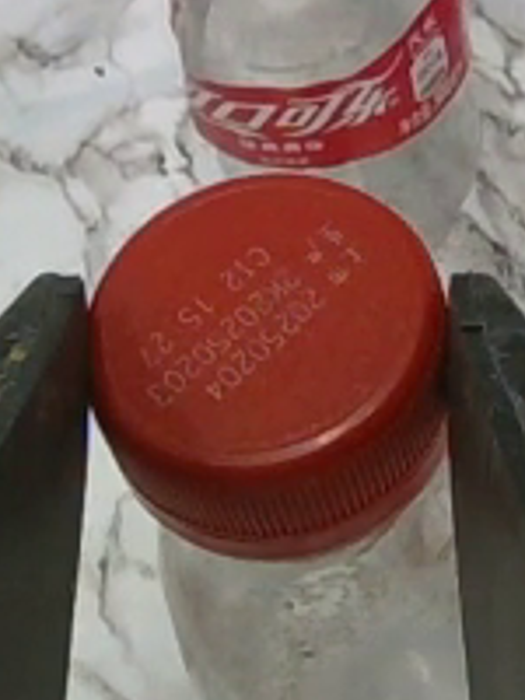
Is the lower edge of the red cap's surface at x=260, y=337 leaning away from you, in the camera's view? no
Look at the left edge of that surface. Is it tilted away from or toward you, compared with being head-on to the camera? away
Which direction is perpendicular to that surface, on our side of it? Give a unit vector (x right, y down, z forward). (-0.12, -0.55, -0.83)
